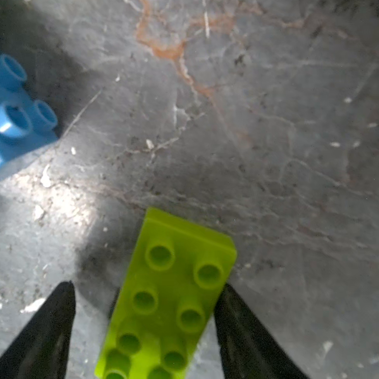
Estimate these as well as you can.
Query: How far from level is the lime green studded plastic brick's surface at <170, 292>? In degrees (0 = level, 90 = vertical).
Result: 3 degrees
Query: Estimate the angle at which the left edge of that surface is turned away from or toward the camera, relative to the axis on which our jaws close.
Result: Away by 6 degrees
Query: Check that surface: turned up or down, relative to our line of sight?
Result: Down
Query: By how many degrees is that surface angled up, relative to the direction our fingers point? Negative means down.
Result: 19
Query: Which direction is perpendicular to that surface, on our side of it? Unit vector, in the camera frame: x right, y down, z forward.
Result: [0.07, 0.29, -0.96]
